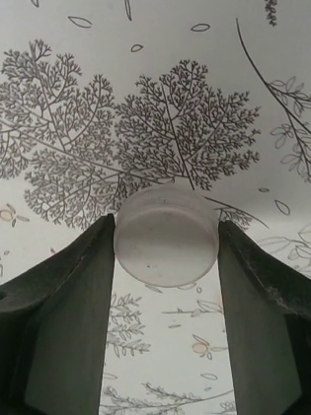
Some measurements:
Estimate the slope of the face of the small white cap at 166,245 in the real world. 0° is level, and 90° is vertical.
5°
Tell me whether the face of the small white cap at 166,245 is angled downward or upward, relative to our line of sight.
downward
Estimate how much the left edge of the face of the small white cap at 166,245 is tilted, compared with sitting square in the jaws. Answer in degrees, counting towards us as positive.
-2
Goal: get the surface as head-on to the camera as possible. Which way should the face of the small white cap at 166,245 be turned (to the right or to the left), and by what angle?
turn it to the right by 4°
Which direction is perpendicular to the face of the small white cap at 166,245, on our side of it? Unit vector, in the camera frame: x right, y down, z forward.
(-0.08, 0.49, -0.87)
